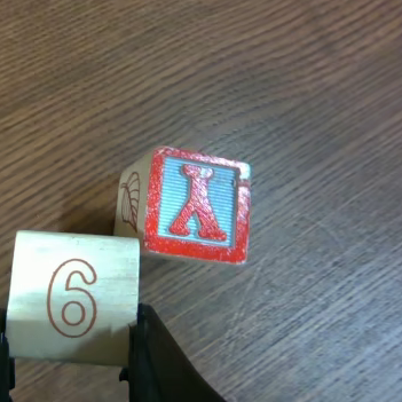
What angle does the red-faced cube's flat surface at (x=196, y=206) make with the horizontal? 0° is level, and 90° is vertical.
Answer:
1 deg
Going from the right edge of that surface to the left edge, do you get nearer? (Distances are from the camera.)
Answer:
yes
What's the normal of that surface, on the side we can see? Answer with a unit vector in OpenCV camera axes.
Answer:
(0.45, -0.14, -0.88)
